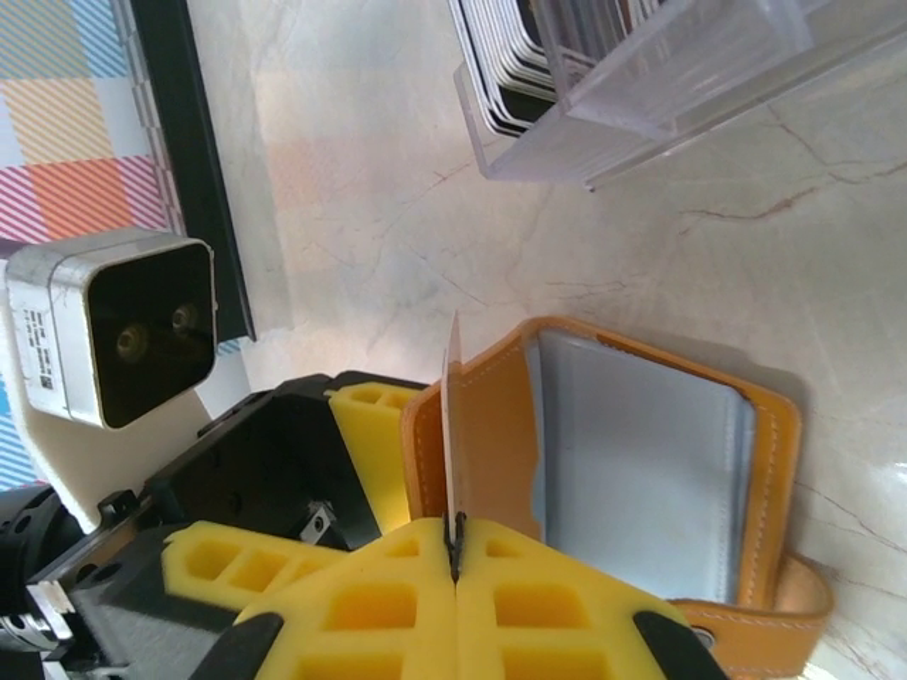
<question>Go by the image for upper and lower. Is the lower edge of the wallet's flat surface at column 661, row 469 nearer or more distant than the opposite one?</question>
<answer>More distant.</answer>
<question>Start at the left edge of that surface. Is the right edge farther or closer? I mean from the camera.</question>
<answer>Closer.</answer>
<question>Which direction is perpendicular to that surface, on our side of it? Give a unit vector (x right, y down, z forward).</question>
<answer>[-0.74, 0.20, -0.64]</answer>
